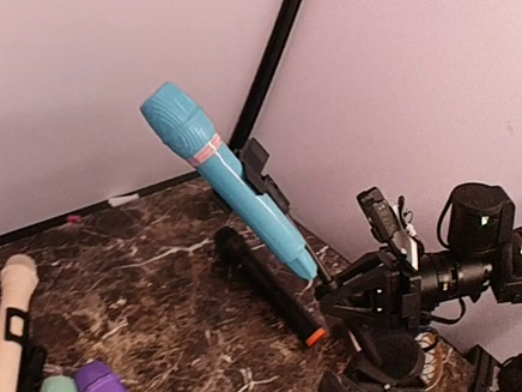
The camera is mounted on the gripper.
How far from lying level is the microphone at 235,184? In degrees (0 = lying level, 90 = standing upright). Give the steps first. Ends: lower 314,276; upper 153,94
Axis, upper to lower (right, down, forward): (0.60, 0.69, 0.39)
Up: (0.39, -0.79, -0.48)
Result: 30°
